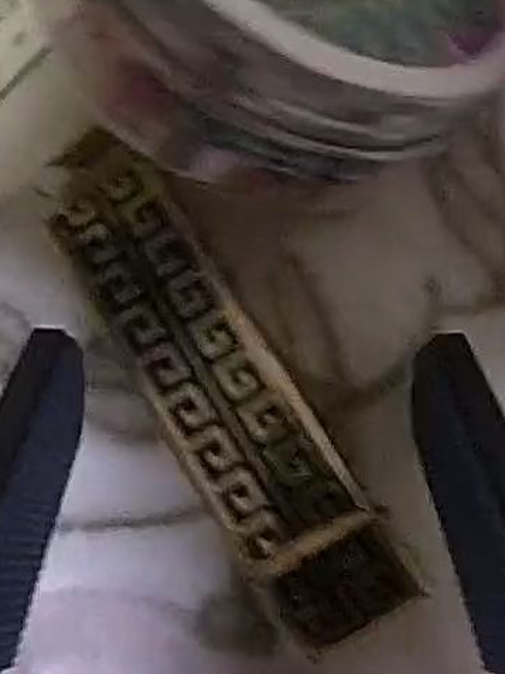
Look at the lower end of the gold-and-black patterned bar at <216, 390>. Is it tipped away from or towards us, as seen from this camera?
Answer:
towards
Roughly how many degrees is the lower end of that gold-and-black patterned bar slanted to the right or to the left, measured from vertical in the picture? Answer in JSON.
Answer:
{"direction": "right", "degrees": 33}
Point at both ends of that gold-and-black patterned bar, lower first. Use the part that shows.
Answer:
<374, 624> and <67, 148>
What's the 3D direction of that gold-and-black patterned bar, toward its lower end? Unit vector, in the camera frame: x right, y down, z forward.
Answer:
[0.54, 0.83, -0.16]
